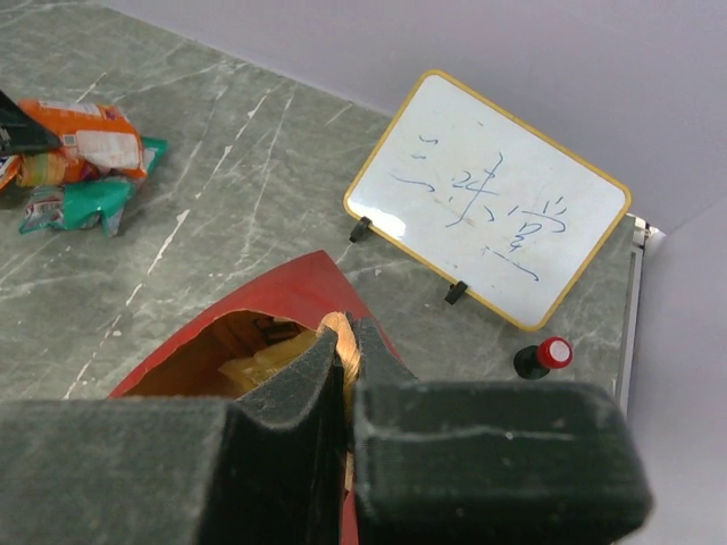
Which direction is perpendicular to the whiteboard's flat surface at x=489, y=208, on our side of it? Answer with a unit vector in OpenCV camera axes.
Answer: x=-0.14, y=0.07, z=-0.99
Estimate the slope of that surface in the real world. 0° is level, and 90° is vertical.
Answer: 31°
